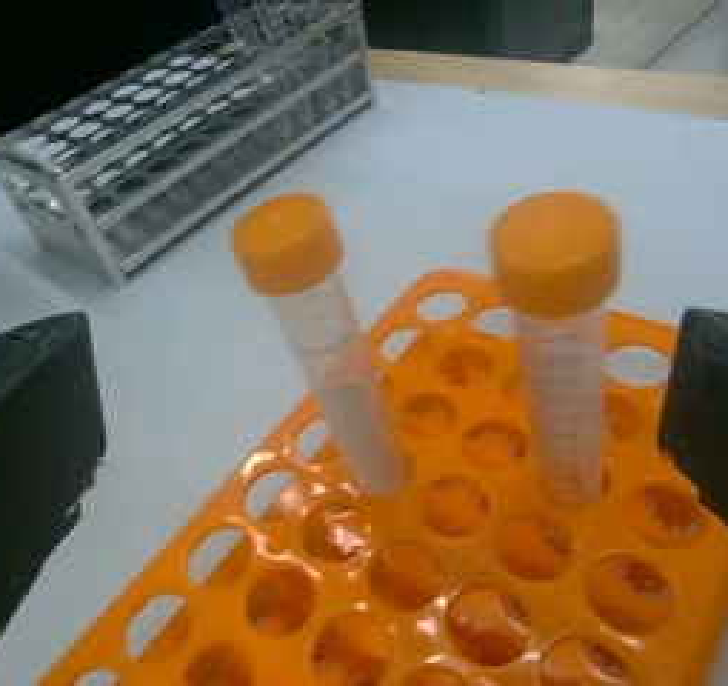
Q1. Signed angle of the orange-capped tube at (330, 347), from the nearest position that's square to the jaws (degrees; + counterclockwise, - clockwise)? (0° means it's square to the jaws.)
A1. 18

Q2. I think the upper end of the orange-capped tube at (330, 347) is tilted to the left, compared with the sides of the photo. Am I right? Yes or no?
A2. yes

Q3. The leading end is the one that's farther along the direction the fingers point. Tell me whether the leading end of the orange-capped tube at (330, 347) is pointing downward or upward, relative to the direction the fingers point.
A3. down

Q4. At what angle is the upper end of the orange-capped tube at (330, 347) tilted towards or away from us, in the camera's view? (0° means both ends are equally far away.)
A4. towards by 44 degrees

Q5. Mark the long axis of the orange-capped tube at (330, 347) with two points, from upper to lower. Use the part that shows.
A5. (271, 200) and (389, 494)

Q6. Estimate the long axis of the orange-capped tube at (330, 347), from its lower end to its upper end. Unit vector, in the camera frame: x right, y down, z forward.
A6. [-0.25, -0.71, -0.66]

